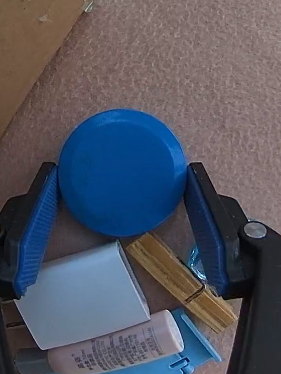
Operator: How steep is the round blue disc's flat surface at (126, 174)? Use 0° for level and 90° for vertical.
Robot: 9°.
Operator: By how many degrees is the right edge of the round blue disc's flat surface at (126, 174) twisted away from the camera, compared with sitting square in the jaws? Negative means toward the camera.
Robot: -1
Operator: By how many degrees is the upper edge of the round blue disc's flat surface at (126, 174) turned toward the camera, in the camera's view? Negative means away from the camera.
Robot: 7
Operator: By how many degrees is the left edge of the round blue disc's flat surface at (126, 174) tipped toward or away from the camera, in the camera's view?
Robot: 0°.
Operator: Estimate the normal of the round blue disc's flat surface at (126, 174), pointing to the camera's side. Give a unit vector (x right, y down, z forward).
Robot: [0.05, 0.17, -0.98]
